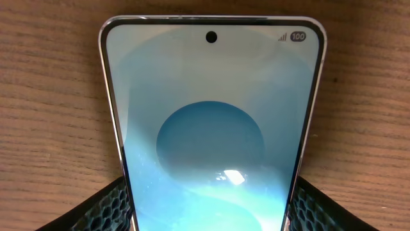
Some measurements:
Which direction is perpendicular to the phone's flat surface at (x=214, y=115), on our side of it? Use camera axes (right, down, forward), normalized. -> x=-0.01, y=0.38, z=-0.93
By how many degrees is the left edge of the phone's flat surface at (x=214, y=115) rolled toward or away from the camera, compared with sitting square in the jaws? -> 0°
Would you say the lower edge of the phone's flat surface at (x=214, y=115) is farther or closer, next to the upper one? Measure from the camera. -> farther
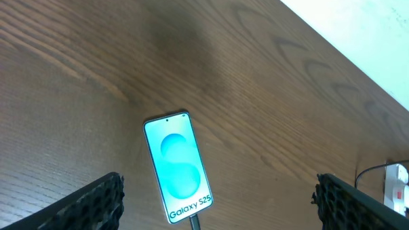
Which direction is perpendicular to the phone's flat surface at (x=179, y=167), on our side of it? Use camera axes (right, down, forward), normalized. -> x=0.39, y=-0.12, z=-0.91
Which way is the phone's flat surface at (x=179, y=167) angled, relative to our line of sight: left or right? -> right
